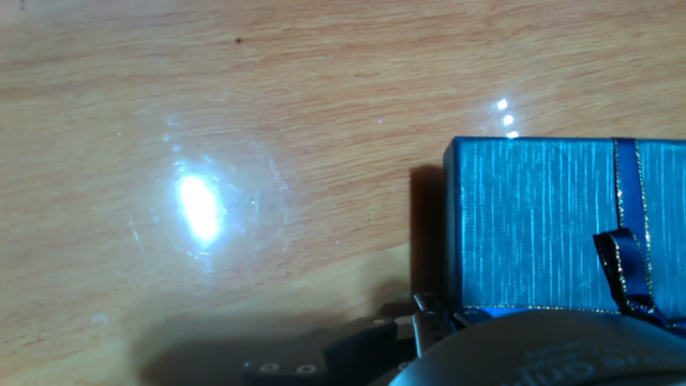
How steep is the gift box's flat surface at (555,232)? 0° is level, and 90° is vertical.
19°.
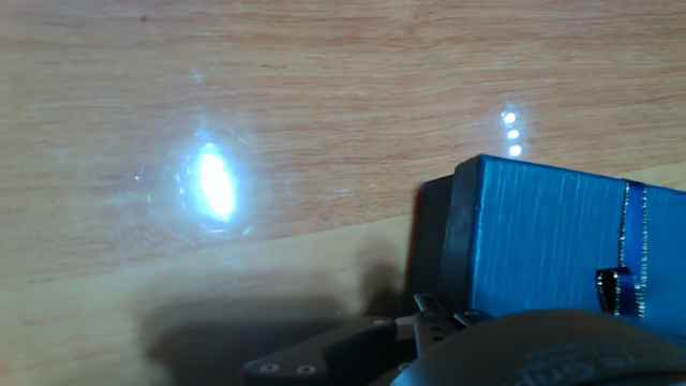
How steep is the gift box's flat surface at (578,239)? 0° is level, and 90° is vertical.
7°.
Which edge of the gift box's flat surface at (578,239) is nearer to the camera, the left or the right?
The left edge.
